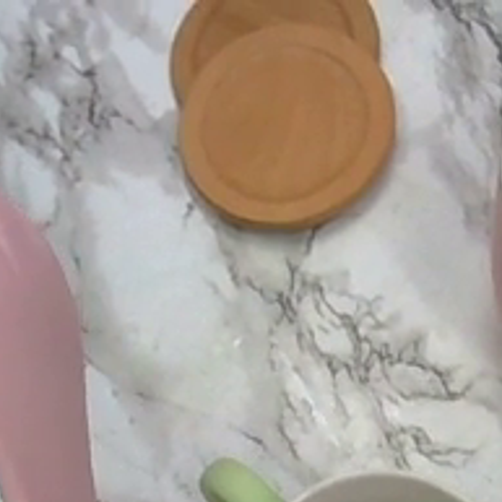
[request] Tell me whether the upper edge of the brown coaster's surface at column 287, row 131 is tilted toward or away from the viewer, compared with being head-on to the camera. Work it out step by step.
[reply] Normal (right, down, forward): (-0.12, -0.45, -0.89)
Result: Away from the viewer.
